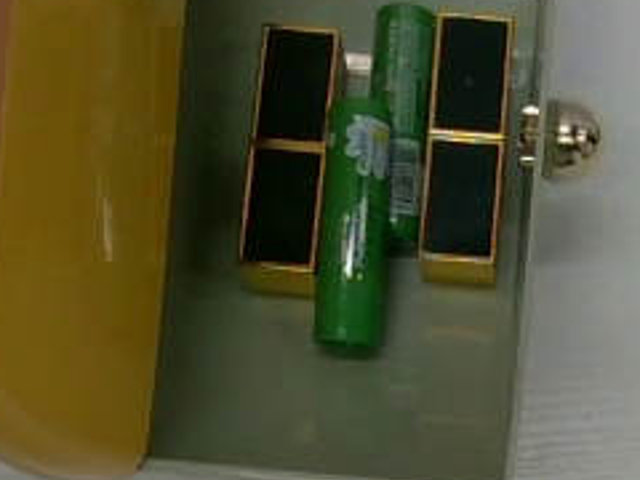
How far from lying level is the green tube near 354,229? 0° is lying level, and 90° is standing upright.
9 deg
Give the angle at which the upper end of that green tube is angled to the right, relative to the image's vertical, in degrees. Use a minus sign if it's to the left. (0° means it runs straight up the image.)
4
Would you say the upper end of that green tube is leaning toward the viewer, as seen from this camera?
no
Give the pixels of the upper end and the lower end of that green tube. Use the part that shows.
364,96 and 345,354
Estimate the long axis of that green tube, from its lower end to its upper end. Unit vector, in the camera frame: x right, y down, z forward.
(0.09, -0.98, 0.19)
